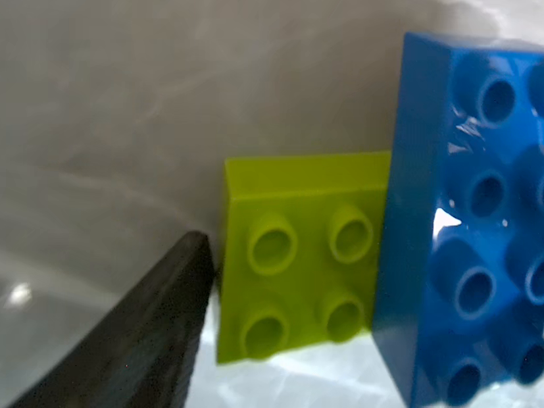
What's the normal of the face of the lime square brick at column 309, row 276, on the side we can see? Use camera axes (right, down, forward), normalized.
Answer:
(0.14, 0.37, -0.92)
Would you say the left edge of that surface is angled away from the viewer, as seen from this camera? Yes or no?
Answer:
no
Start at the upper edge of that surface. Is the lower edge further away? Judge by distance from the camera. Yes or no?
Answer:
yes
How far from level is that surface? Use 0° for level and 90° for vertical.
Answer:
5 degrees
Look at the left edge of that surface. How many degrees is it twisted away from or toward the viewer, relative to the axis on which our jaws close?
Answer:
toward by 21 degrees
